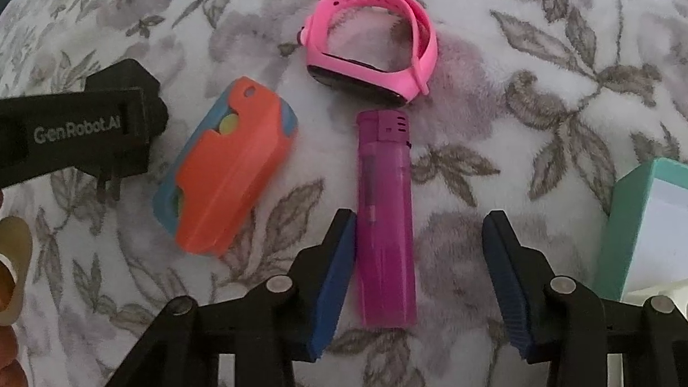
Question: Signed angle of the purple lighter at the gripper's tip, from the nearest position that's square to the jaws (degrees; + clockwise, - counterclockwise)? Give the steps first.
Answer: Ends: upper (384,110); lower (389,327)
Axis, lower to upper (right, down, forward): (0.02, -0.98, 0.22)
Fingers: (0.19, -0.43, 0.88)
Result: -3

